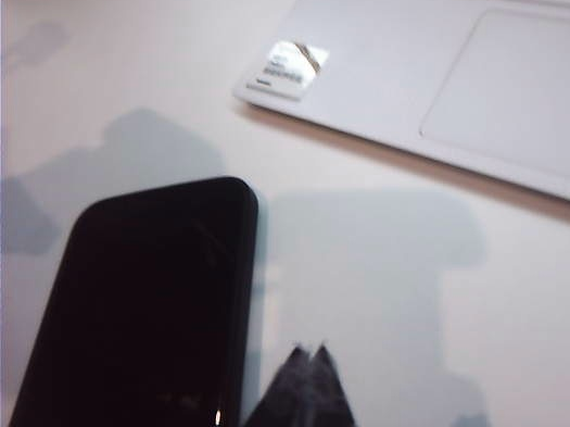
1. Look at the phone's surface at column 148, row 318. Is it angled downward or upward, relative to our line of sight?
up
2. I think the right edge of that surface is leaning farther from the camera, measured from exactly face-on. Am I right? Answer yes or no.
no
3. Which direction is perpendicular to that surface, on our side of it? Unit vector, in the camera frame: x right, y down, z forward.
x=-0.39, y=-0.43, z=-0.81
